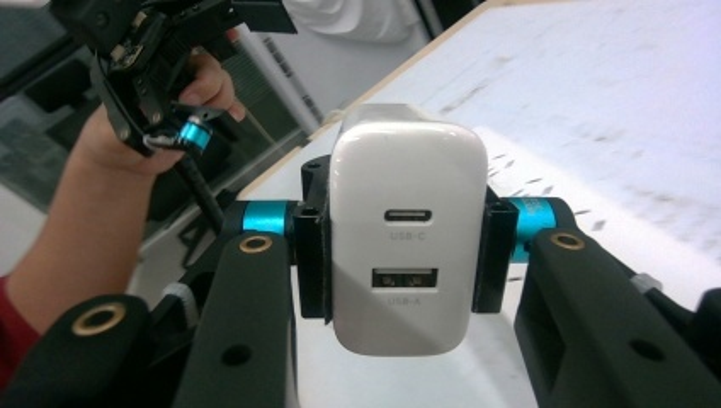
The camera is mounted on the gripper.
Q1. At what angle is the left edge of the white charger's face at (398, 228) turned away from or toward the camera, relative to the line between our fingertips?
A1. toward the camera by 3°

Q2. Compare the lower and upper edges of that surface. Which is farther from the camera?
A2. the lower edge

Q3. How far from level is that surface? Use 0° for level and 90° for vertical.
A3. 73°

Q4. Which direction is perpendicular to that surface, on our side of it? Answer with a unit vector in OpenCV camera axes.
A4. (0.05, 0.28, -0.96)

